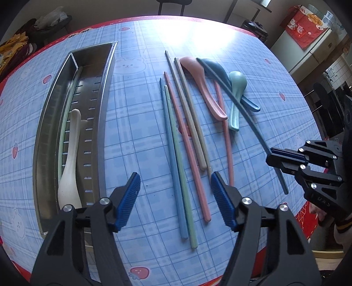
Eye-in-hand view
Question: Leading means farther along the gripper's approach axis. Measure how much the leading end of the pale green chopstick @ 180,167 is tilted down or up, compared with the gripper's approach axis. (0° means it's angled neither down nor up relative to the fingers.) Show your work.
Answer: Ends: upper 166,84; lower 195,248
Axis, lower to upper (right, down, forward): x=-0.17, y=-0.95, z=0.27
Fingers: x=-0.01, y=-0.28, z=0.96
Result: 58° up

